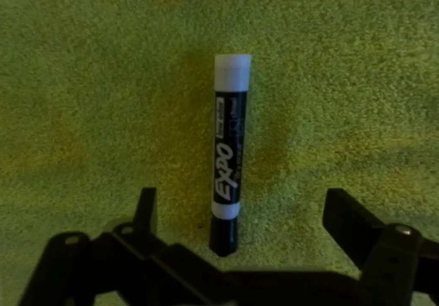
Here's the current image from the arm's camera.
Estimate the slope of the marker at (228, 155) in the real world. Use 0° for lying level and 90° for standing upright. 1°
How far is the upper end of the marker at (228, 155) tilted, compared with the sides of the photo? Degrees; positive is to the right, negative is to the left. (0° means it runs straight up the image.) 3
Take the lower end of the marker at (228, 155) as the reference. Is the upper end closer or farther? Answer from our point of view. closer
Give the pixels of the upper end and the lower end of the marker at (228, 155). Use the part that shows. (234, 54) and (222, 256)
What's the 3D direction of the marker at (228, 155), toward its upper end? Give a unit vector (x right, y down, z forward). [0.05, -0.94, -0.33]
